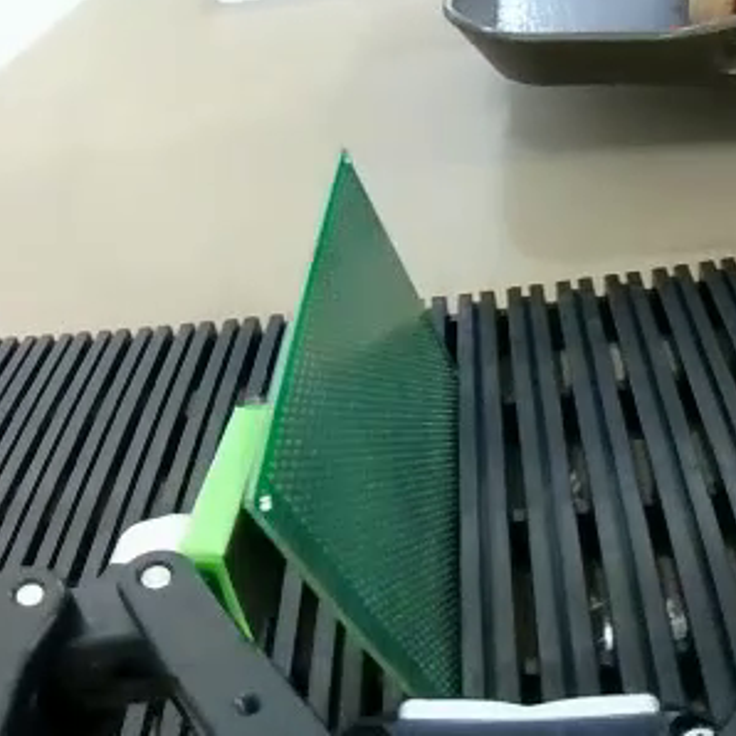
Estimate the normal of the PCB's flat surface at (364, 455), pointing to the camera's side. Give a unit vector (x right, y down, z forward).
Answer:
x=0.90, y=-0.27, z=-0.33
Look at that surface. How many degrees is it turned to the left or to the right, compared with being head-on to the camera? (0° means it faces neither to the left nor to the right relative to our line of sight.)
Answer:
Right by 68 degrees.
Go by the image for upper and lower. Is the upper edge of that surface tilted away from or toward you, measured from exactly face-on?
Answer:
Away.
